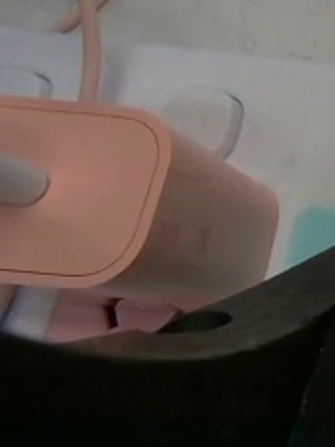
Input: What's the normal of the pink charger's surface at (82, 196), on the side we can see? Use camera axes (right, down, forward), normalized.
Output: x=-0.44, y=-0.23, z=-0.87
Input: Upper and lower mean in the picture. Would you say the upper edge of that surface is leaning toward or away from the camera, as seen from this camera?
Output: away
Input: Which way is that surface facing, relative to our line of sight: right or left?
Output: left
